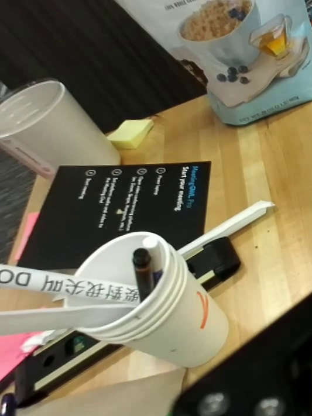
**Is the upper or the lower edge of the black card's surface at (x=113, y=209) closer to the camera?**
Lower.

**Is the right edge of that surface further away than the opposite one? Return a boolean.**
False

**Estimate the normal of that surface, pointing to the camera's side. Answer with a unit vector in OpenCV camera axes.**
x=-0.24, y=-0.66, z=-0.71

